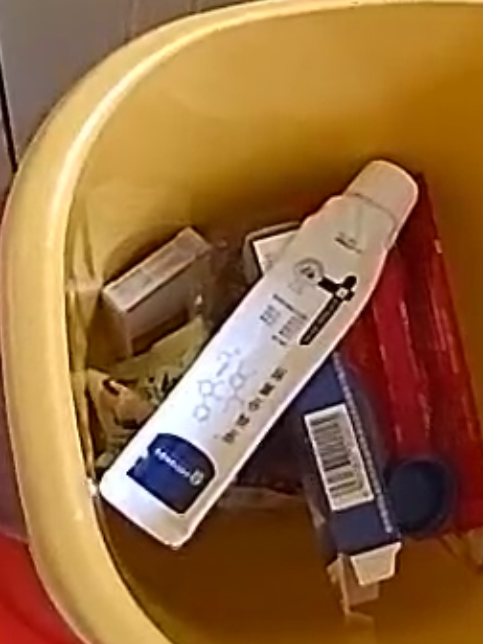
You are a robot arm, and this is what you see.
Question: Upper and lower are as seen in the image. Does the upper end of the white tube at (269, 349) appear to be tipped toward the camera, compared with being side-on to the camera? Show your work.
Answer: Ends: upper (404, 169); lower (129, 524)
Axis, lower to upper (right, down, forward): x=0.60, y=-0.77, z=0.21
Result: no

